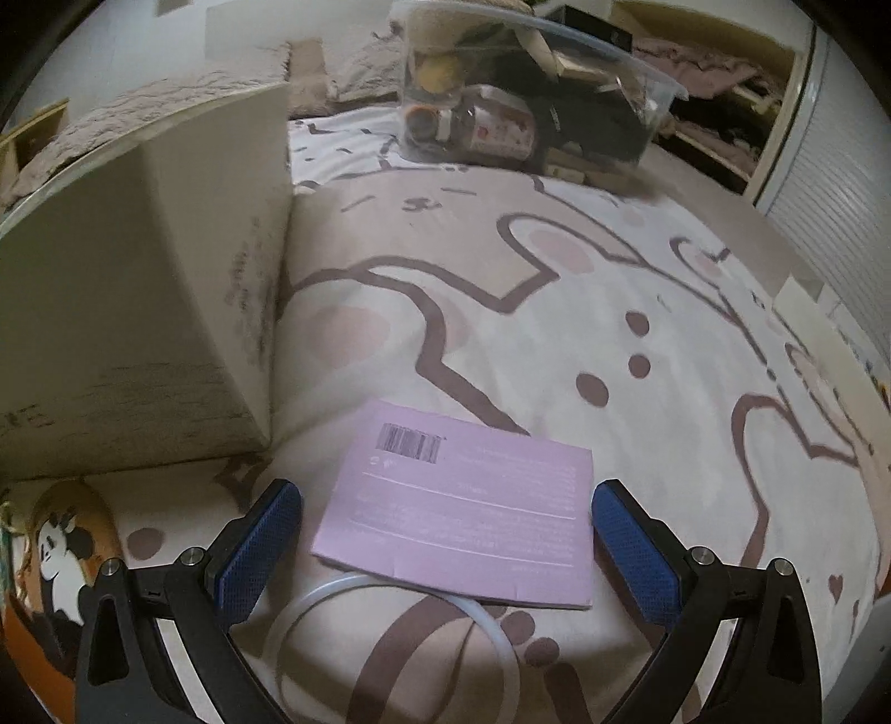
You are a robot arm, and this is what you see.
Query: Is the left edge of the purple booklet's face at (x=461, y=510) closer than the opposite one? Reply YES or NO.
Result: YES
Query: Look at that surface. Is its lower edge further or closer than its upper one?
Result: closer
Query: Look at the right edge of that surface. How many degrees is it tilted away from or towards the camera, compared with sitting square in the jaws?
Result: 7° away from the camera
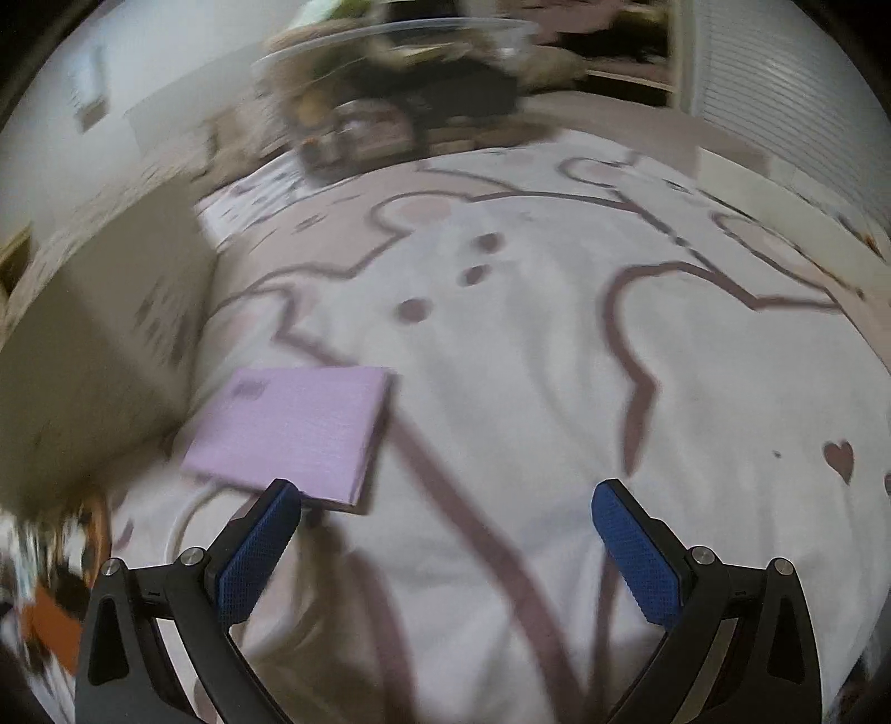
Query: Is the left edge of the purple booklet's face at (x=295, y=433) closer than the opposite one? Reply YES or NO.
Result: NO
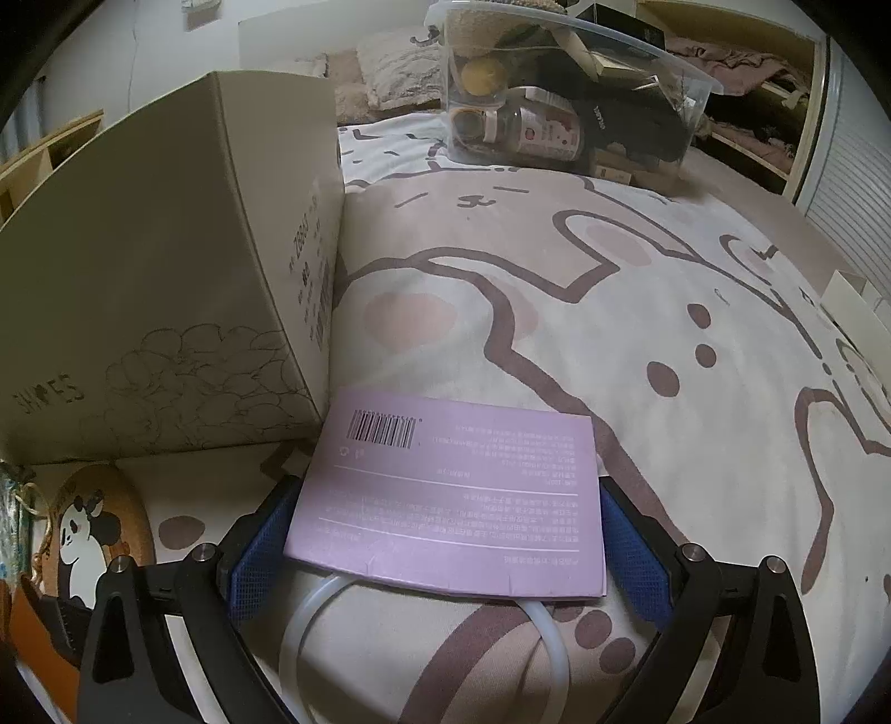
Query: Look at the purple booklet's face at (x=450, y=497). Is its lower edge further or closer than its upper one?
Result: closer
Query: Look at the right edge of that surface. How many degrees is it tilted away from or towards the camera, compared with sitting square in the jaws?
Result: 0°
